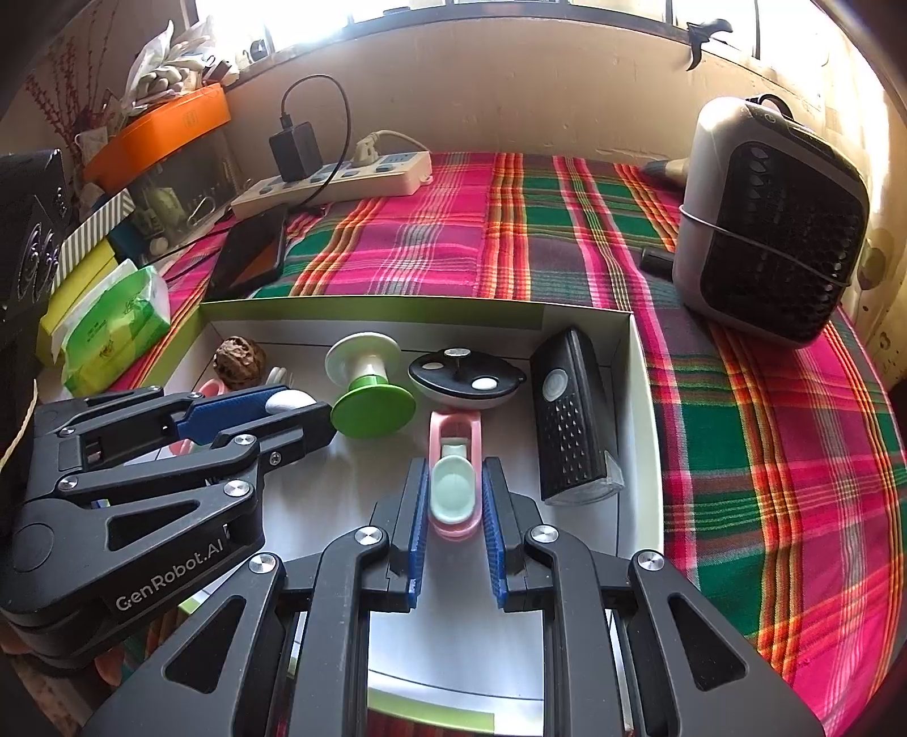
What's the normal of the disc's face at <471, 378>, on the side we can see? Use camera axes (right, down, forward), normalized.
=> x=0.03, y=-0.82, z=-0.57
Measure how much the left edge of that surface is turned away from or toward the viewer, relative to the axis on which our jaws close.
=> 1° toward the viewer.
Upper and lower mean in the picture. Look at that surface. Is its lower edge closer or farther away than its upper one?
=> Closer.
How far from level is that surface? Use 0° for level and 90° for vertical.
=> 18°.
